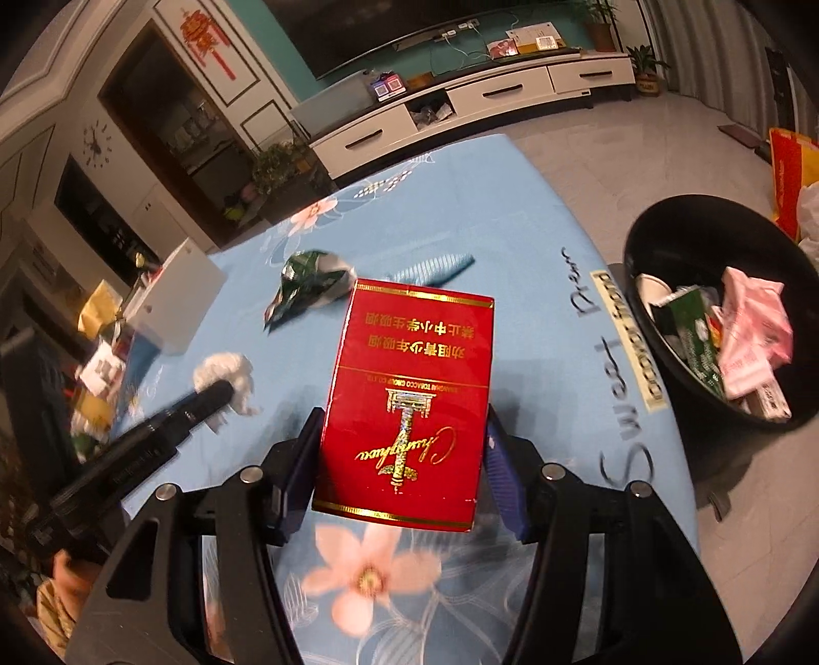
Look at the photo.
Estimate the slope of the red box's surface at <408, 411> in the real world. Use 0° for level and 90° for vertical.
30°

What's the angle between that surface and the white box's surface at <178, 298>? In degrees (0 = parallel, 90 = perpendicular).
63°

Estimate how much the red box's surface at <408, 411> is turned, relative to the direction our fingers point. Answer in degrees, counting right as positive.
-1

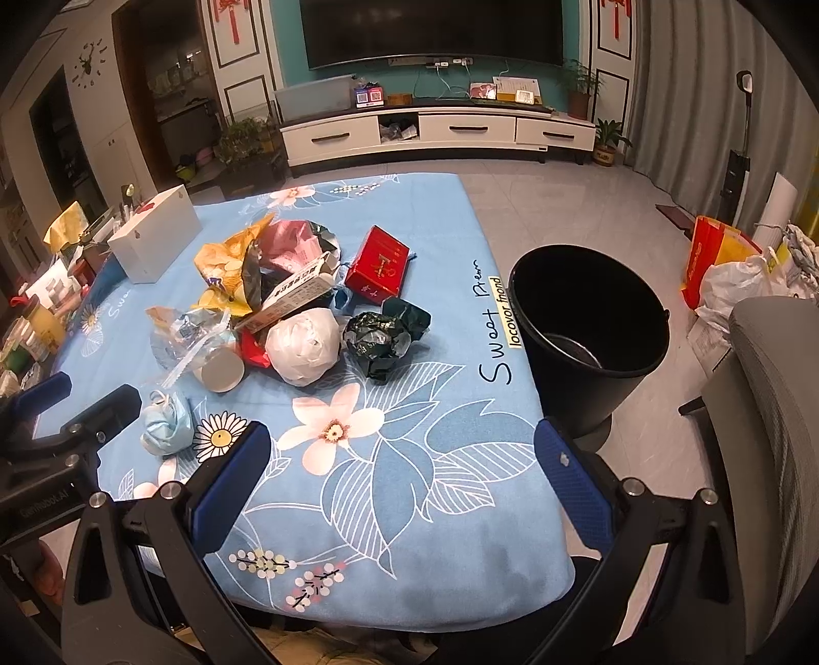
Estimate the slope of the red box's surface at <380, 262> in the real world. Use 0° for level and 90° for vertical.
41°

